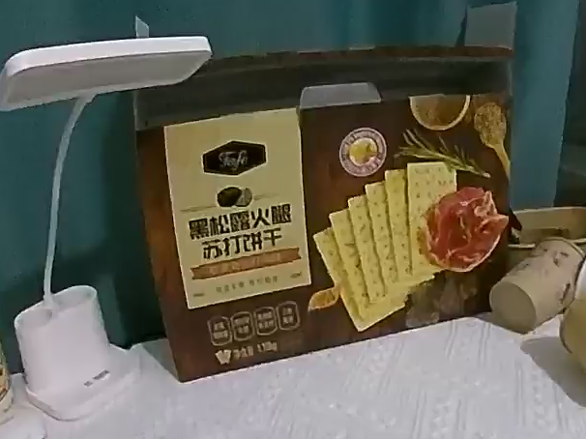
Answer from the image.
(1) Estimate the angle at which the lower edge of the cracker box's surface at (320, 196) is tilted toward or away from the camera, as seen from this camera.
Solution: Away by 12°.
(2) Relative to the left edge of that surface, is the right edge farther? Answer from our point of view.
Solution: Yep.
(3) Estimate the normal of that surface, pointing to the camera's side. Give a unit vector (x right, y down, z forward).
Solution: (0.18, 0.23, -0.96)
